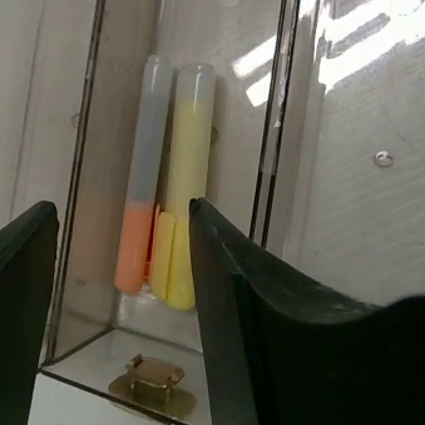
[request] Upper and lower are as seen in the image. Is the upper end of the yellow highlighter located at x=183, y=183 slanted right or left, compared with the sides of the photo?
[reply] right
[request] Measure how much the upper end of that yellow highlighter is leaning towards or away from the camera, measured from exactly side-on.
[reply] 2° towards the camera
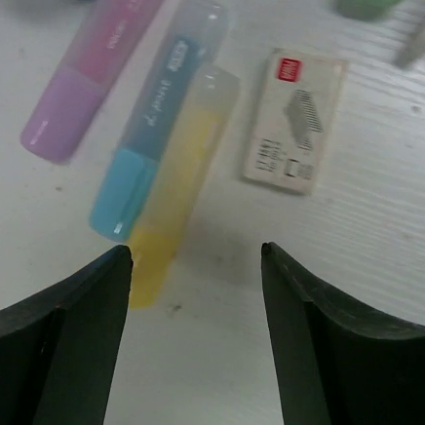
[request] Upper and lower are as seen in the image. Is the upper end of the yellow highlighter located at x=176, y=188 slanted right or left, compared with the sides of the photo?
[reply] right
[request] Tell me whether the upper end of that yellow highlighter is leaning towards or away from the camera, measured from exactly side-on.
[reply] towards the camera
